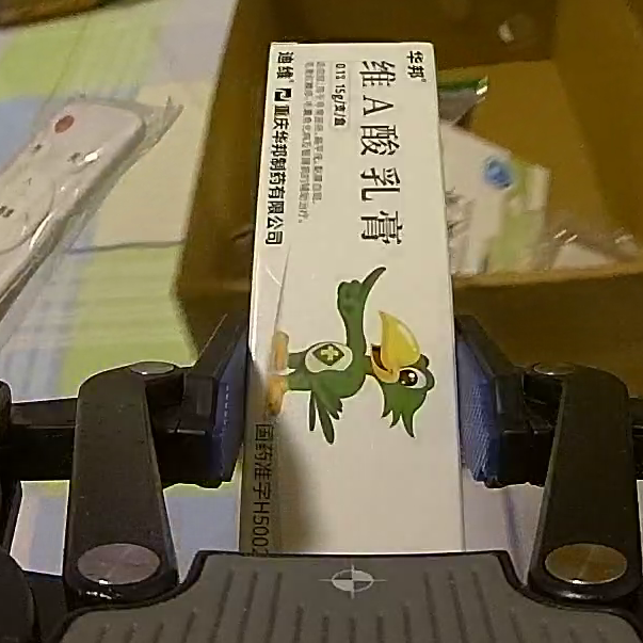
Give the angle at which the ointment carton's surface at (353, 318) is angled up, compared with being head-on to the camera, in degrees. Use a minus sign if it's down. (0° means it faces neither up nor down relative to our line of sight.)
23
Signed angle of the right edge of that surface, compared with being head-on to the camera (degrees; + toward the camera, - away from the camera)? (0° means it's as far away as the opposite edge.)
2
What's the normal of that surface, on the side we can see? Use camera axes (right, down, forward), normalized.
(-0.07, -0.39, -0.92)
